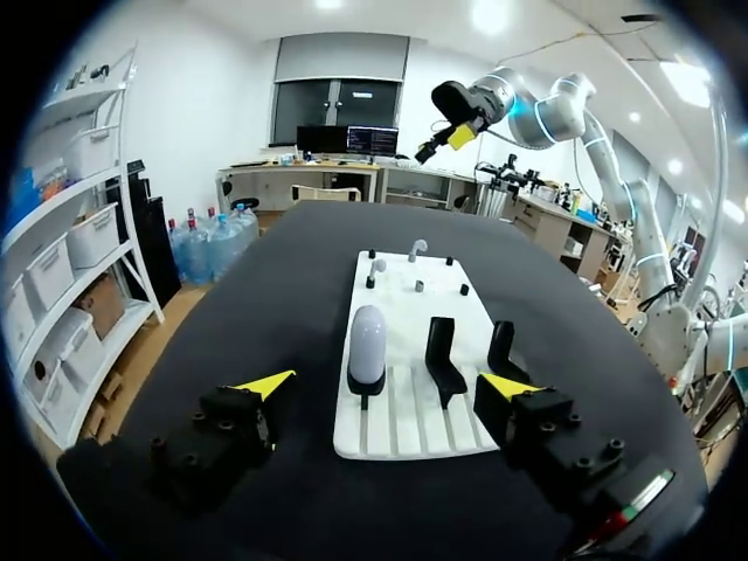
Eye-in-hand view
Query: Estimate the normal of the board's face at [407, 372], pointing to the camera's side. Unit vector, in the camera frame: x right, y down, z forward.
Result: (0.08, -0.86, -0.51)
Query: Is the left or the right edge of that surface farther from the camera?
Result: the right edge
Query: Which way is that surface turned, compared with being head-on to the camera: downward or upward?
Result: up
